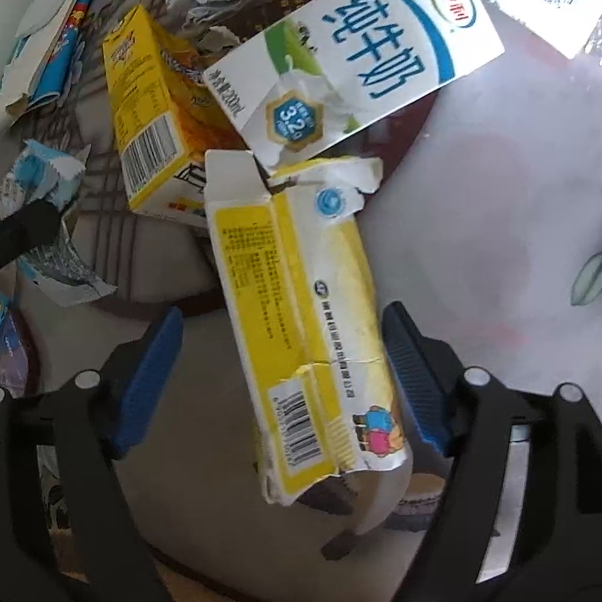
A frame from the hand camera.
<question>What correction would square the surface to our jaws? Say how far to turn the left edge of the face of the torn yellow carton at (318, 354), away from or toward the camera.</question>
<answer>0°</answer>
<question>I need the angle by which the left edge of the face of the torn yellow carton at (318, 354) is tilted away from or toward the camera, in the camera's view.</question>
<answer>Toward by 5°</answer>
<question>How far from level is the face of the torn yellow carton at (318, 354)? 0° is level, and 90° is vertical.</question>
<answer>28°</answer>
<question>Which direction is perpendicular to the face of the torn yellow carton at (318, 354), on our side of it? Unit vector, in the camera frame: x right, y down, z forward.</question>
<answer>x=0.05, y=-0.14, z=-0.99</answer>
